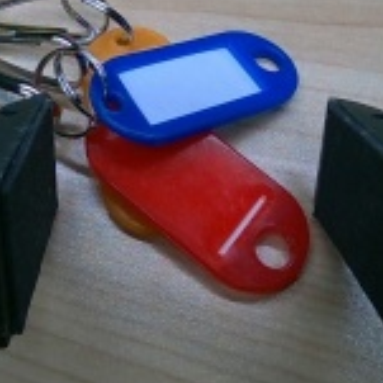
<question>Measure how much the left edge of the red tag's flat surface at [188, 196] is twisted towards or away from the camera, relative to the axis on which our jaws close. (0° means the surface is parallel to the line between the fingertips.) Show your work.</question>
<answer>Normal (right, down, forward): (0.06, -0.35, -0.93)
Line between the fingertips: (1.00, 0.00, 0.09)
Result: 1° away from the camera.</answer>
